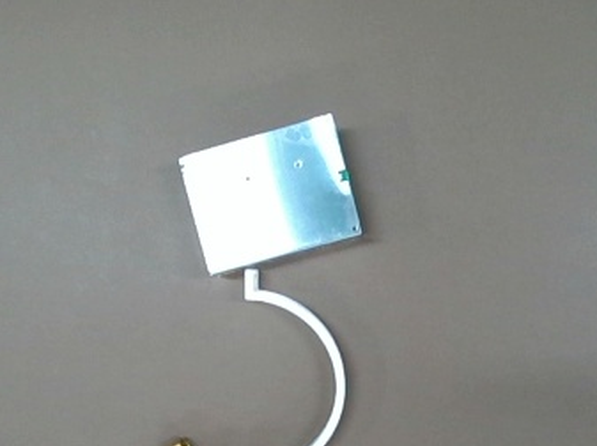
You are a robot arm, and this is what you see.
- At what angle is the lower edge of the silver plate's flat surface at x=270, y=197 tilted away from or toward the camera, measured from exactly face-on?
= 6° toward the camera
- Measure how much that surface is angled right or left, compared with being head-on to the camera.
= 8° left
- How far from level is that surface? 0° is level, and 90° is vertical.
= 2°
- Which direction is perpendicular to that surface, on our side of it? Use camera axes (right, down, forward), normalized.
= x=-0.09, y=-0.07, z=-0.99
